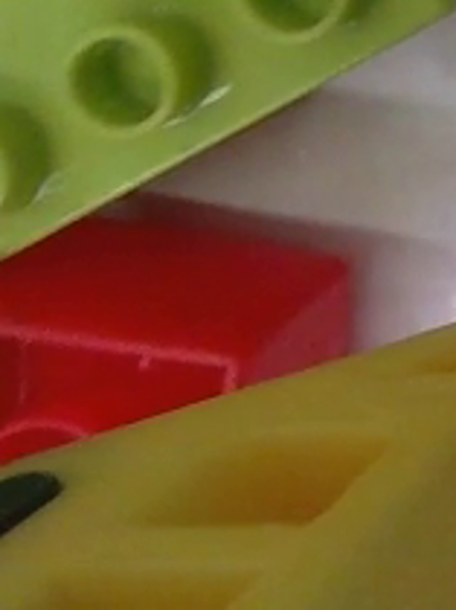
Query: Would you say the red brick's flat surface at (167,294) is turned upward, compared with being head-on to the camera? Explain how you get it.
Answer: Normal (right, down, forward): (0.07, -0.91, -0.40)
Result: Yes
